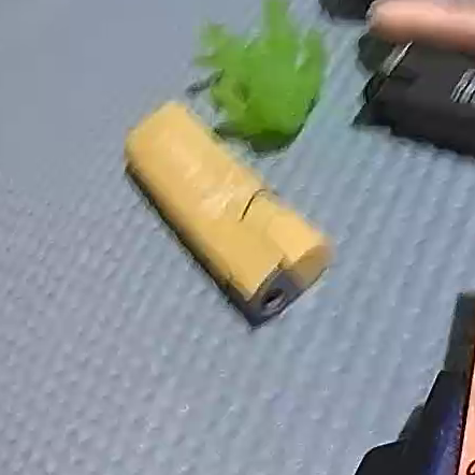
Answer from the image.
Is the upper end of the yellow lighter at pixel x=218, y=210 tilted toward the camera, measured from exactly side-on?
No
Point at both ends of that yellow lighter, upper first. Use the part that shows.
x=141, y=119 and x=300, y=297
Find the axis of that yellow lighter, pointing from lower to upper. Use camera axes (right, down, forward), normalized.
[-0.53, -0.55, 0.65]
